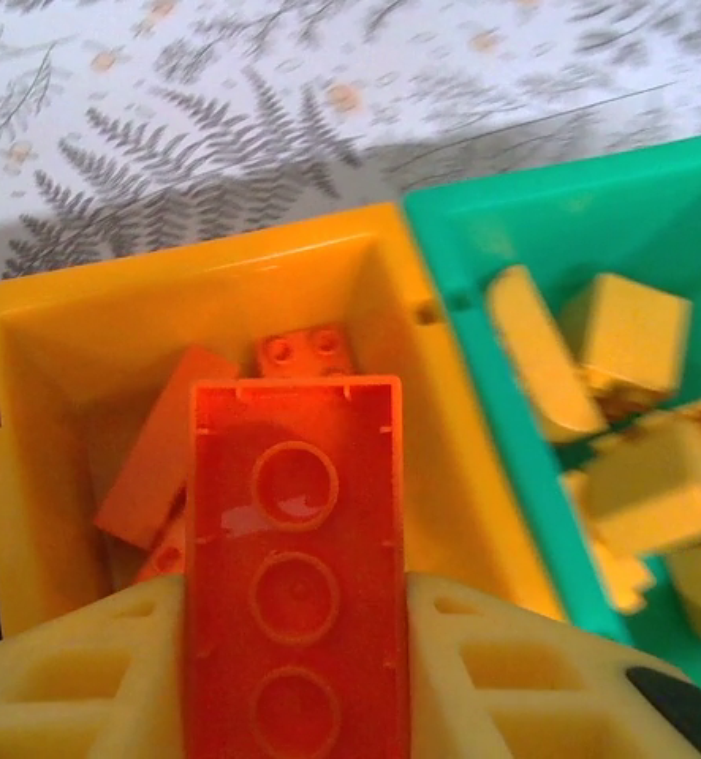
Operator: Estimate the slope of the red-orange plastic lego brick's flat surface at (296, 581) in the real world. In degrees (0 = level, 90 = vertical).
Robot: 11°
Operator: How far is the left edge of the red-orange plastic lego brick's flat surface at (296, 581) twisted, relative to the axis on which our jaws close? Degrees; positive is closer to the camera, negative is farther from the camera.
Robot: -4
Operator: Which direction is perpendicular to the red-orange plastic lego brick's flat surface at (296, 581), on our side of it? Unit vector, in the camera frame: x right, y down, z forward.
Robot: [0.02, -0.21, -0.98]
